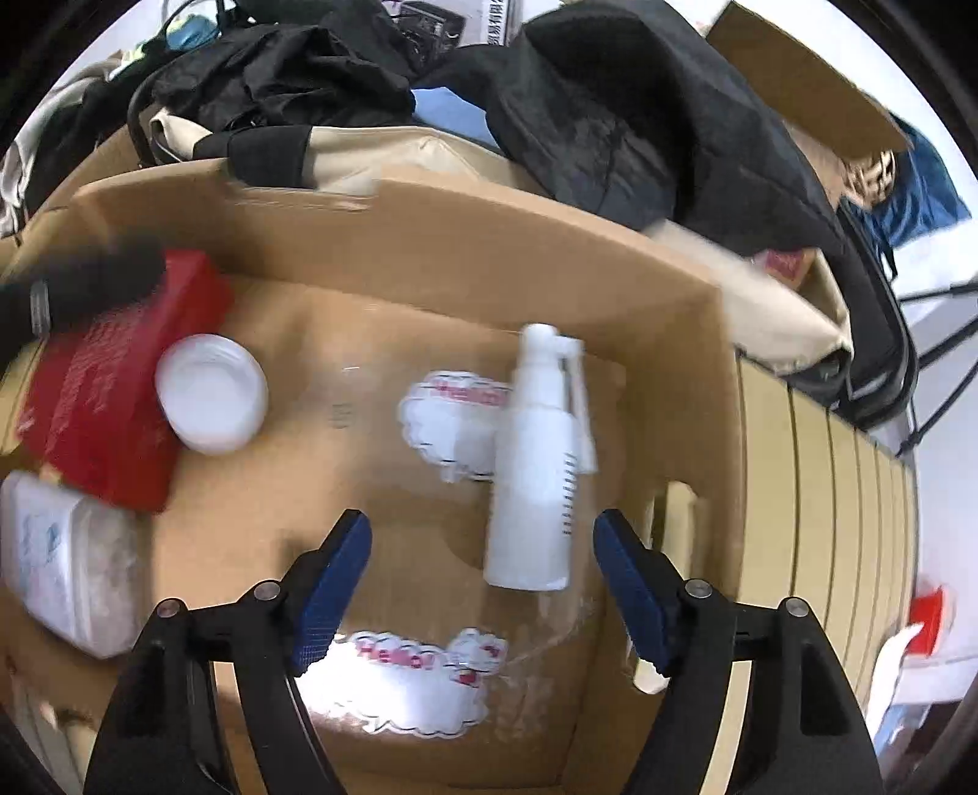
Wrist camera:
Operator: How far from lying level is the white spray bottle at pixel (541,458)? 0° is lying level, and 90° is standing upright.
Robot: 2°
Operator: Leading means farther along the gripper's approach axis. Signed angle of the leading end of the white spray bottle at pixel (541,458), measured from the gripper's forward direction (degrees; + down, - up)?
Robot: -55
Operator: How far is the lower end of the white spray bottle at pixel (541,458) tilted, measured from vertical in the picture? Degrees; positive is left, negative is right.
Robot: 8
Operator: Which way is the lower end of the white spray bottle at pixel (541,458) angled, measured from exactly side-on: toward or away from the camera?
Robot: toward the camera
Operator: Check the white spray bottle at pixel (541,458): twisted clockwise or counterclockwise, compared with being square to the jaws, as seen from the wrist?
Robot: clockwise
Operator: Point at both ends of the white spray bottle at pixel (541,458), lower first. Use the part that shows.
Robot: (520,589) and (556,325)
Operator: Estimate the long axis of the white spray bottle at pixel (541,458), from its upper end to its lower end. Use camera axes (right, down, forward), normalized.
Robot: [-0.17, 0.91, -0.39]
